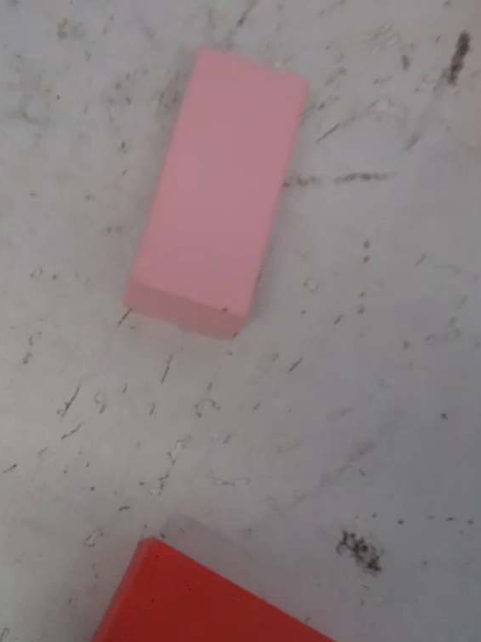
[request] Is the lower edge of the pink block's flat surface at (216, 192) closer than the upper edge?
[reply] Yes
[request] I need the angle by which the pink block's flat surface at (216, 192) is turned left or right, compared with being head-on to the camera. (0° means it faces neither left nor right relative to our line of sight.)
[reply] Right by 18°
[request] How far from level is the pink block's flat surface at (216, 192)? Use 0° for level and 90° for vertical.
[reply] 0°
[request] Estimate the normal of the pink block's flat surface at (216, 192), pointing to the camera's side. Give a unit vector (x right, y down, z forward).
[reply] (0.32, -0.34, -0.89)
